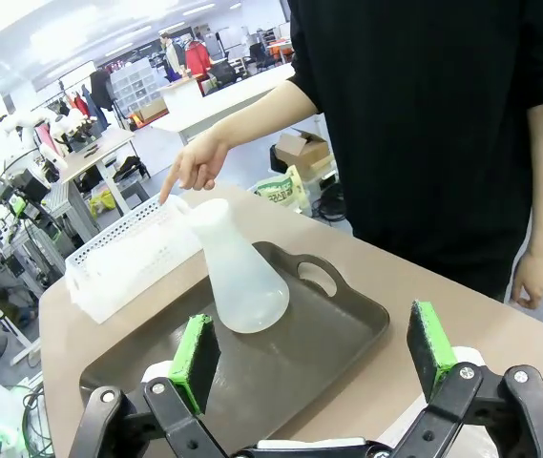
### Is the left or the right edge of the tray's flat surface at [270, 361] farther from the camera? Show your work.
Normal (right, down, forward): [-0.33, -0.77, -0.55]
Result: the left edge

